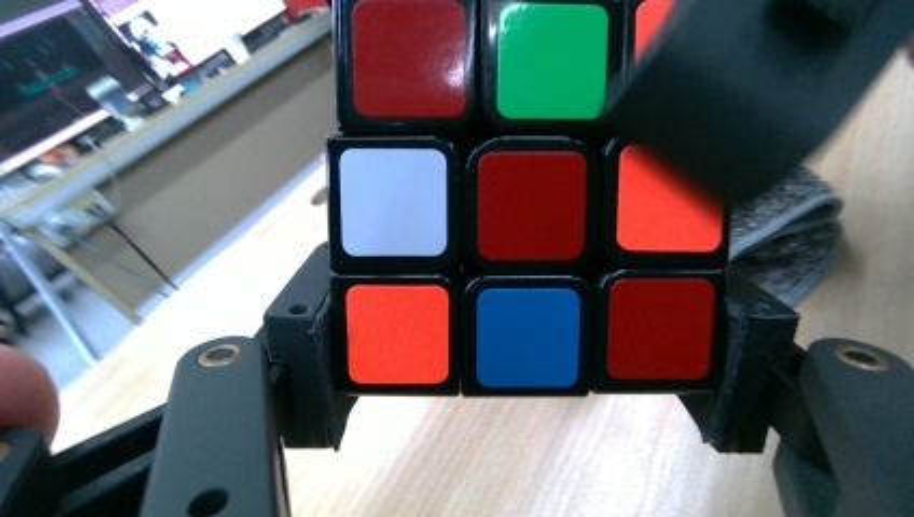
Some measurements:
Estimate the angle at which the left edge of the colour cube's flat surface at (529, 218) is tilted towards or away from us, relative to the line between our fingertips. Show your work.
Normal (right, down, forward): x=-0.04, y=0.18, z=-0.98
Line between the fingertips: x=1.00, y=0.00, z=0.00
Result: 3° away
